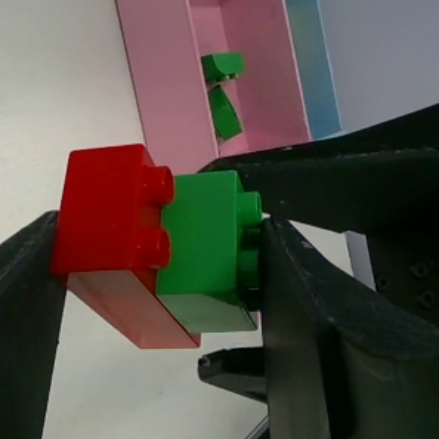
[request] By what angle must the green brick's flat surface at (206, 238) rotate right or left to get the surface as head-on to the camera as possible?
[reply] Turn it right by 9 degrees.
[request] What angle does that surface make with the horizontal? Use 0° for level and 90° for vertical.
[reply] 62 degrees.
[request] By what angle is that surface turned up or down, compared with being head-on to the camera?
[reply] Up by 20 degrees.
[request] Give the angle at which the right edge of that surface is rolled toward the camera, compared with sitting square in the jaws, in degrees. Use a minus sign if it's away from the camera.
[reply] 11
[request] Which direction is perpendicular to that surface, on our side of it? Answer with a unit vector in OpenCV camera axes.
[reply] (-0.13, -0.37, -0.92)
